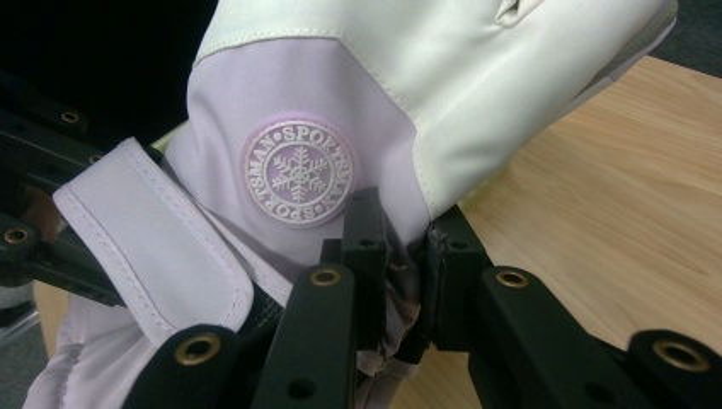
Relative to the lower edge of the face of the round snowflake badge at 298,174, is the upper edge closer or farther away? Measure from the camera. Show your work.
Normal (right, down, forward): (0.07, 0.35, -0.93)
Result: closer
